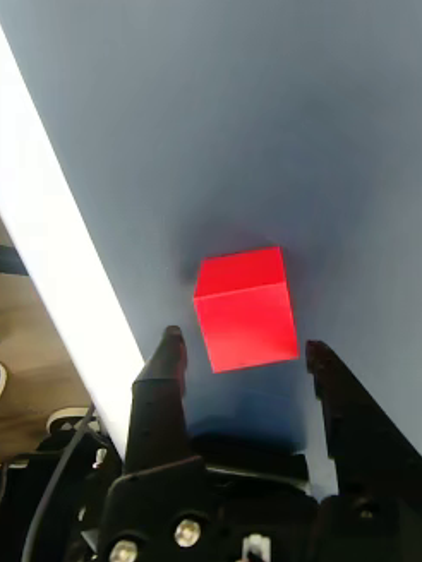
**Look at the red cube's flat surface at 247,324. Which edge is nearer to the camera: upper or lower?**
The upper edge.

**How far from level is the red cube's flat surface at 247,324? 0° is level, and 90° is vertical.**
5°.

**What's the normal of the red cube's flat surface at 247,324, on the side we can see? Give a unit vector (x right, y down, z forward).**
[-0.06, 0.24, -0.97]

